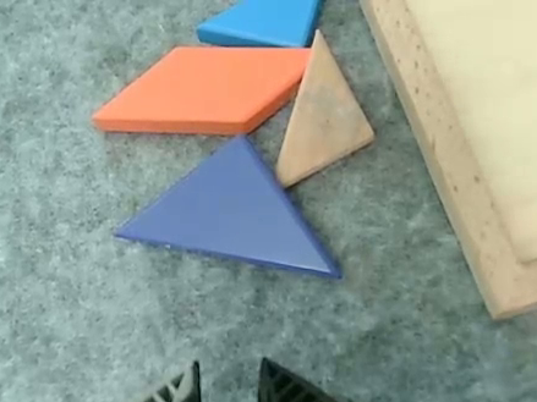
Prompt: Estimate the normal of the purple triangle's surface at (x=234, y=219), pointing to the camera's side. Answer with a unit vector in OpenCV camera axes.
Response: [-0.20, -0.18, -0.96]

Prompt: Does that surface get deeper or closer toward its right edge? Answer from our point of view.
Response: Closer.

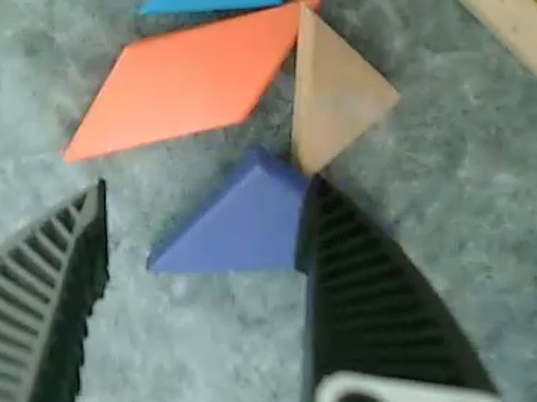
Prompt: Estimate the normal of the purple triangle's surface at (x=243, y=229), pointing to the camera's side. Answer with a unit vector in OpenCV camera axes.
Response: [0.01, 0.54, -0.84]

